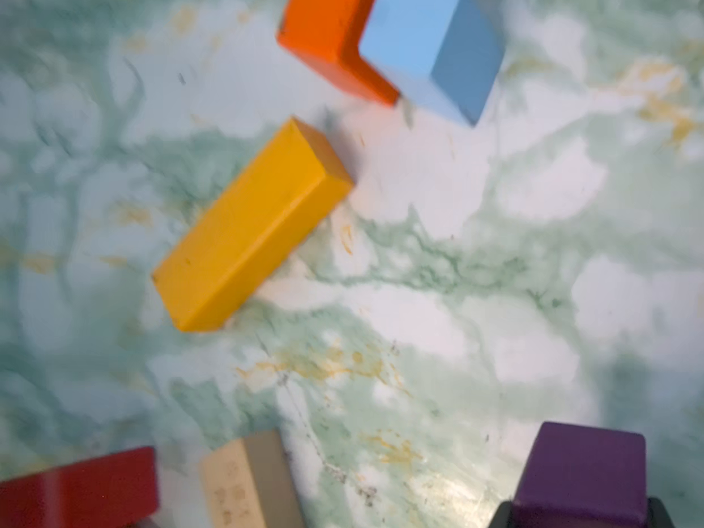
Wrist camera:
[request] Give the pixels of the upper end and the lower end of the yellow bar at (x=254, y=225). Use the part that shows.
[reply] (x=332, y=144) and (x=162, y=321)
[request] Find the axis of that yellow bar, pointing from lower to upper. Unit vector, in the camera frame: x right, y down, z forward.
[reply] x=0.62, y=-0.65, z=-0.44
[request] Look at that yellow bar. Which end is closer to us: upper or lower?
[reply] Upper.
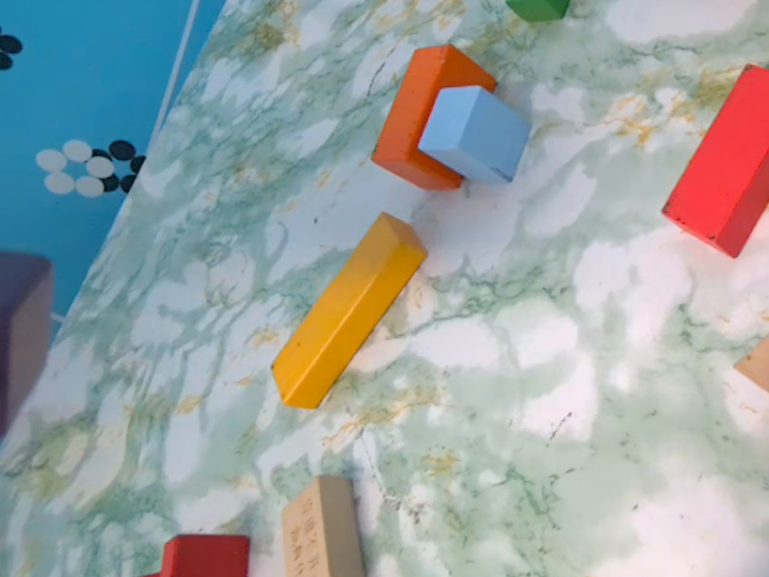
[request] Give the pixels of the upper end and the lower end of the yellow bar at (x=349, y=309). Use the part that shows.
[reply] (x=408, y=224) and (x=283, y=402)
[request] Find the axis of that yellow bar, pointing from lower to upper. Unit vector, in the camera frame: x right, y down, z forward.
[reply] x=0.51, y=-0.79, z=-0.33
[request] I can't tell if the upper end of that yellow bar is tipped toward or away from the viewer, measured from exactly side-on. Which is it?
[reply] Toward.
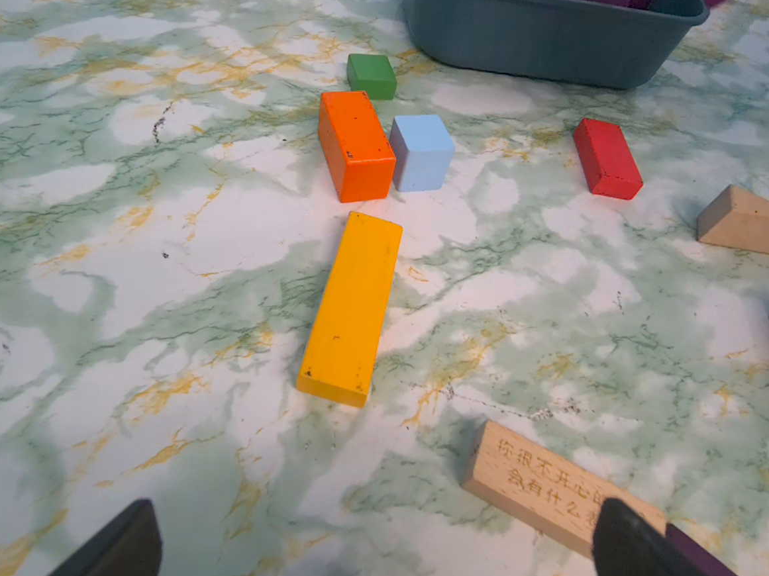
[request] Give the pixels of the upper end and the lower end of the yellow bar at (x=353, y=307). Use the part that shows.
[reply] (x=375, y=217) and (x=331, y=400)
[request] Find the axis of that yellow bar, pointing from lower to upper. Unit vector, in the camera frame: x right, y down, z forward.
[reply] x=0.16, y=-0.79, z=0.58
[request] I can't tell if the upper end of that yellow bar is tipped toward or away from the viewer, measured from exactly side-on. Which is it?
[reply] Away.
